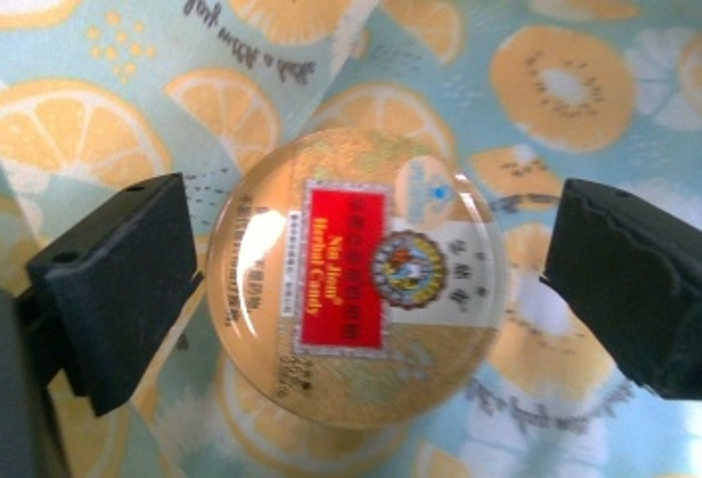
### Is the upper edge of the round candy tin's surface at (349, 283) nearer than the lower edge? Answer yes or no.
No

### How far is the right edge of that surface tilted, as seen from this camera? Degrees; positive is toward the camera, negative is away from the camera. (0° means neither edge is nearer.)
-5

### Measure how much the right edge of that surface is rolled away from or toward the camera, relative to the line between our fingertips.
4 deg away

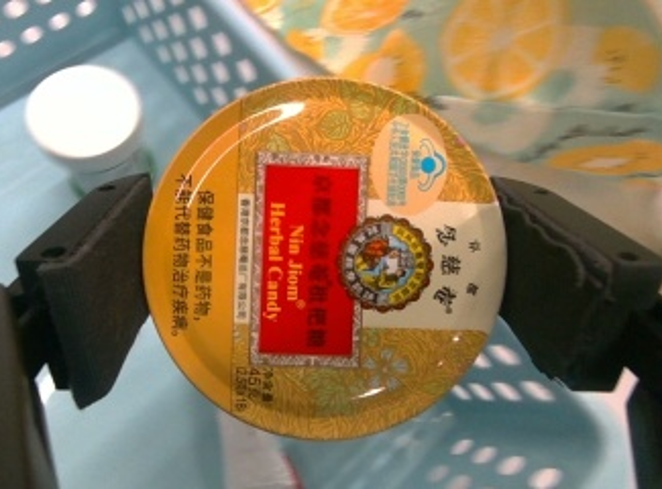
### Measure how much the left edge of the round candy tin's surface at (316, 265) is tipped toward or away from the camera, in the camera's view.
4 deg toward

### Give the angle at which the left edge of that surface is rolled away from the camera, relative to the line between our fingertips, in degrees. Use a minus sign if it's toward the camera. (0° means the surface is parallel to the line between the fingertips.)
-1

